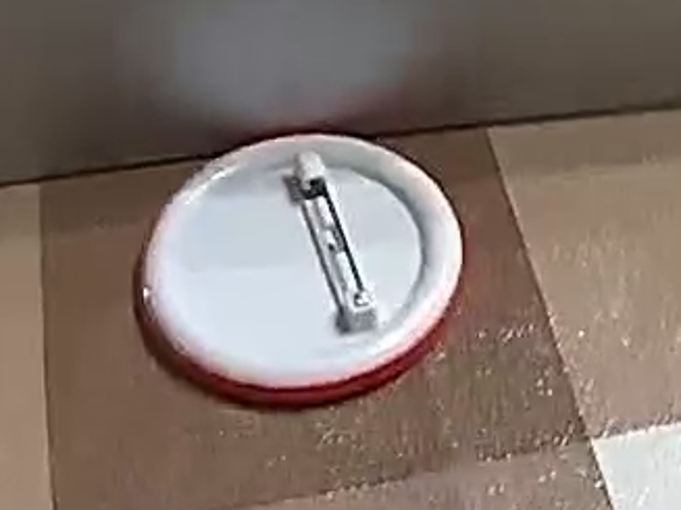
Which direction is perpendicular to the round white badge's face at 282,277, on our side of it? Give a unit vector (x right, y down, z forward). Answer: (-0.05, -0.64, -0.77)
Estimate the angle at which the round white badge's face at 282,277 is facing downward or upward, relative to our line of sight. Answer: 39 deg up.
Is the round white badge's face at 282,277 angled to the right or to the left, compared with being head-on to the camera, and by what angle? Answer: 6 deg left.
